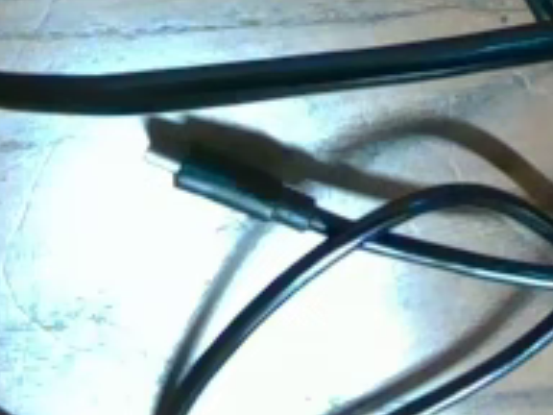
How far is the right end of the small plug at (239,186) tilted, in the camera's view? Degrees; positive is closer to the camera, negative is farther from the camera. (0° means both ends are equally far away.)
-6
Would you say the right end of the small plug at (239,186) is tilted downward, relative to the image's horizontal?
Yes.
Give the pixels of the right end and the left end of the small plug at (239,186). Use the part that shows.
(329,223) and (149,148)
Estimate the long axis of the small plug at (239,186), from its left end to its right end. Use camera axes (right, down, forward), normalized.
x=0.91, y=0.38, z=0.15
